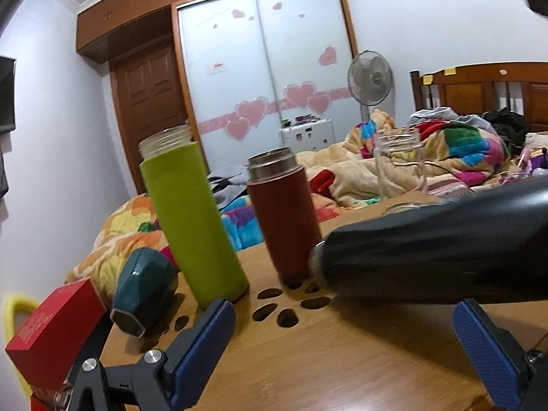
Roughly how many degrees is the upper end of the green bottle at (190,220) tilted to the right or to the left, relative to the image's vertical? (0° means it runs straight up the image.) left by 20 degrees
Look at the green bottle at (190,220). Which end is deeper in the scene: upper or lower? lower
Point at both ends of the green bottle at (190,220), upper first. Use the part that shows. (163,131) and (227,304)
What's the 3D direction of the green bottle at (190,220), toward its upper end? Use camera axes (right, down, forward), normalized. [-0.28, -0.93, -0.25]
